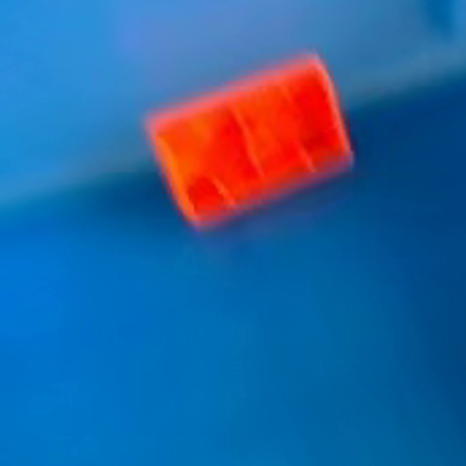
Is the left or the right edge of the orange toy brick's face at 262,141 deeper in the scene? right
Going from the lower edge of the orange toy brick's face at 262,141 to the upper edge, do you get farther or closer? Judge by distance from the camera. closer
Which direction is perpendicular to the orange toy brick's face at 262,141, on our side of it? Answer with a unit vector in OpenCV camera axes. x=0.28, y=0.25, z=-0.93
